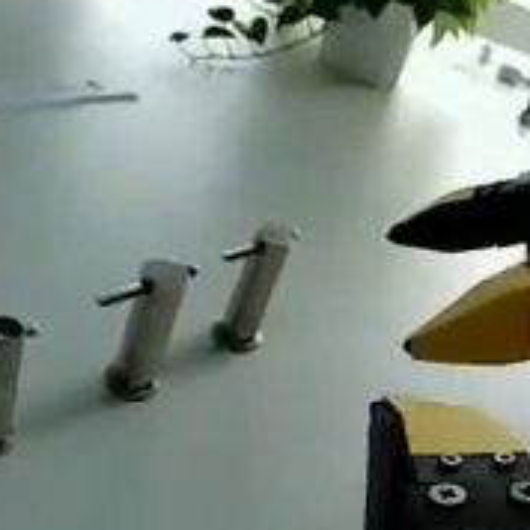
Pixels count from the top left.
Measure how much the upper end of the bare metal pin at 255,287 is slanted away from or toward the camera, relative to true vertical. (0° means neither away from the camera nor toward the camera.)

away by 3°

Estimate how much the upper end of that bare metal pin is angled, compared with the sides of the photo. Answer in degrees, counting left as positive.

-21

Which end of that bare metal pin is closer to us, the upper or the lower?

upper

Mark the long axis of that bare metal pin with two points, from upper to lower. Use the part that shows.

277,224 and 230,350

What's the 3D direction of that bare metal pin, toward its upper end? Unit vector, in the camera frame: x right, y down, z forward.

[0.30, -0.83, -0.46]

